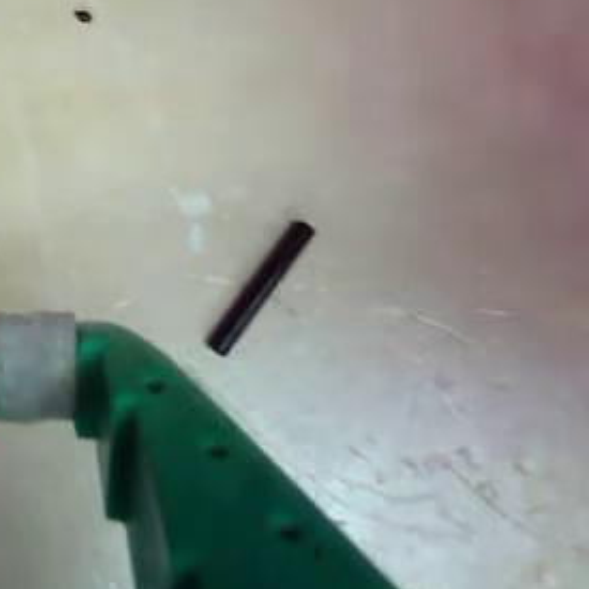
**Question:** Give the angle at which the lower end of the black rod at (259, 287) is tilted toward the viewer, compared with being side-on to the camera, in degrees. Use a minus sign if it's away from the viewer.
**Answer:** 9

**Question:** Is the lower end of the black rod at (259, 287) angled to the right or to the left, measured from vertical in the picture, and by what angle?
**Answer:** 36 deg left.

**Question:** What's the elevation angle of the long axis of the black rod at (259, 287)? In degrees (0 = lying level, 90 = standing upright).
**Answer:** 1 deg.

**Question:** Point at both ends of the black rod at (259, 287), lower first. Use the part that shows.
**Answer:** (212, 351) and (307, 222)

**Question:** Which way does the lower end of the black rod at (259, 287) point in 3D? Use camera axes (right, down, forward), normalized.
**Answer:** (-0.55, 0.81, -0.18)

